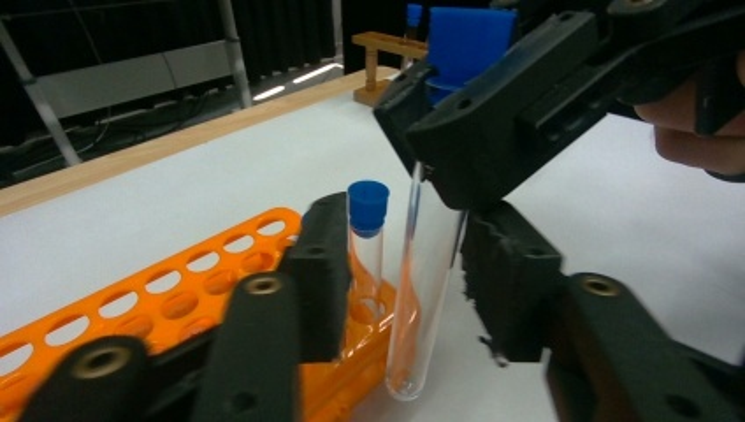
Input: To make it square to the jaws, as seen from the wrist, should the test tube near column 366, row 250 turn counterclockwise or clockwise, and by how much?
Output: Turn it 1° counterclockwise.
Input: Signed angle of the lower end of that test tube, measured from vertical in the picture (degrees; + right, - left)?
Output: 0
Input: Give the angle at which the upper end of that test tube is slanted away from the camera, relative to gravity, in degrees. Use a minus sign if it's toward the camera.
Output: 1
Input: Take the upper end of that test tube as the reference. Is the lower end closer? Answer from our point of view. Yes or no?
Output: No.
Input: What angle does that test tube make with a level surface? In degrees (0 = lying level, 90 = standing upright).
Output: 89°.
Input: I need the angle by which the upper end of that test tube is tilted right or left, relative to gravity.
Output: 1° right.
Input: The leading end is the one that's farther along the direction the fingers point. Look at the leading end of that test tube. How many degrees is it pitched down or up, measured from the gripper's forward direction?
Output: 71° down.
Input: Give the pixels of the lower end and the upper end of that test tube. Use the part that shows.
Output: column 366, row 322 and column 366, row 180
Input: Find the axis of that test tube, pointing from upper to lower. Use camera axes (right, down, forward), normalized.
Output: (-0.01, 0.80, 0.59)
